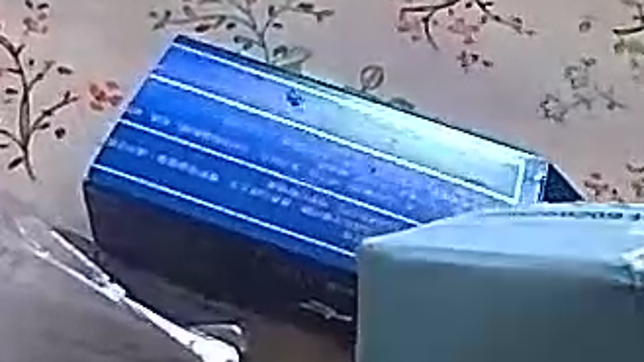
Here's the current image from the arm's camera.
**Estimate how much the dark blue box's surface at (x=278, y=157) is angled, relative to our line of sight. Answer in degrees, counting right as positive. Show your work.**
Normal (right, down, forward): (0.19, -0.56, -0.80)
Result: 12

